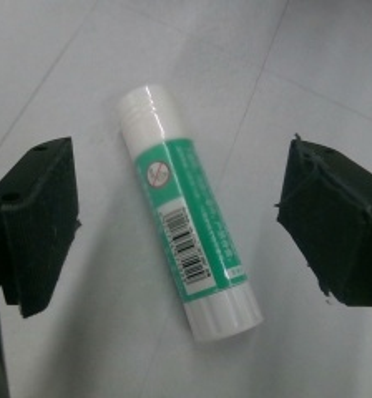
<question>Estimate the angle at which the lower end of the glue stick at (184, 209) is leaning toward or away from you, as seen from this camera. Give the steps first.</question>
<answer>Ends: lower (234, 334); upper (135, 88)
Axis, upper to lower (right, down, forward): (0.36, 0.90, -0.24)
Result: 14° toward me</answer>
